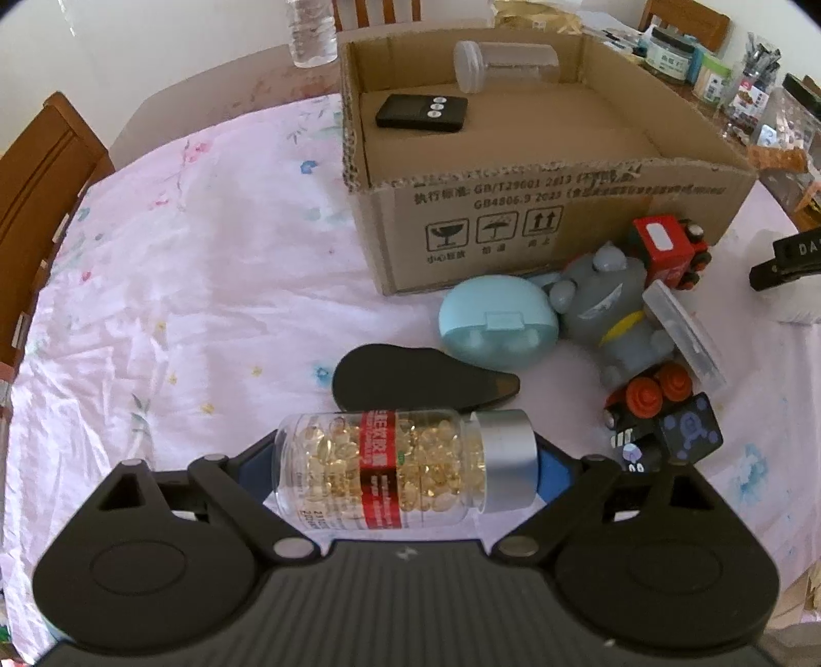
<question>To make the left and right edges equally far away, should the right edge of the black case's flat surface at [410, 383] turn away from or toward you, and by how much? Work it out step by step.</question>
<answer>Normal (right, down, forward): [-0.04, -0.45, -0.89]
Result: Turn it 3° away from me</answer>
